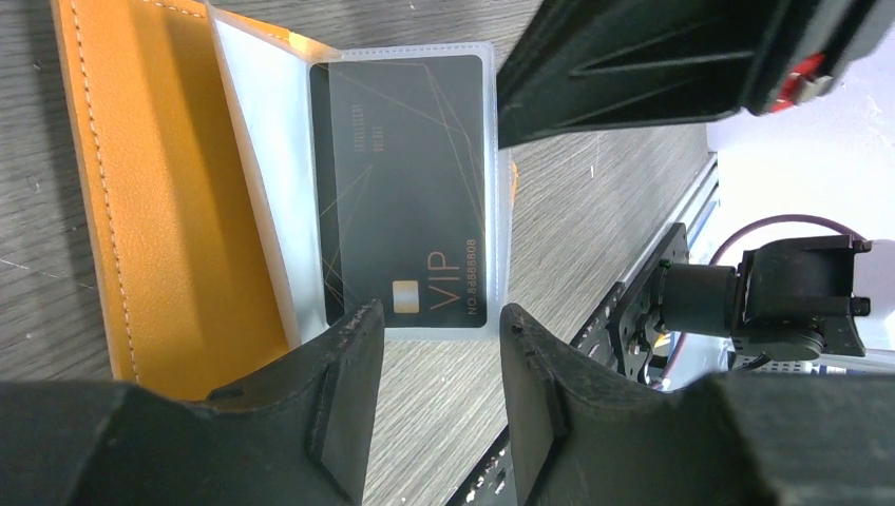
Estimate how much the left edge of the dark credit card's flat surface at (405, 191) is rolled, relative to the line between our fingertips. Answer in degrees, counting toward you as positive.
-4
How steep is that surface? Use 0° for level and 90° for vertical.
53 degrees.
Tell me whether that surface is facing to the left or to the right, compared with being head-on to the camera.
Left.
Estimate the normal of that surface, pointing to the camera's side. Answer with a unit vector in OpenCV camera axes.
[-0.08, 0.16, -0.98]
